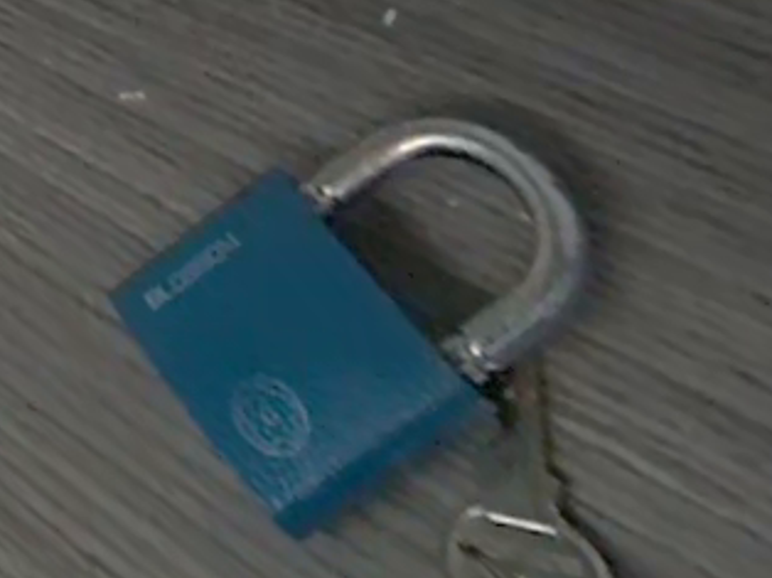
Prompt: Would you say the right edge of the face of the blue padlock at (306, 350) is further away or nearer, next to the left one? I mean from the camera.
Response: nearer

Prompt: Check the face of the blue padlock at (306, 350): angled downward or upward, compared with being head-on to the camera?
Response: upward

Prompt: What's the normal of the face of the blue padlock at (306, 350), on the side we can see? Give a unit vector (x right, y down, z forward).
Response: (-0.34, -0.25, -0.91)

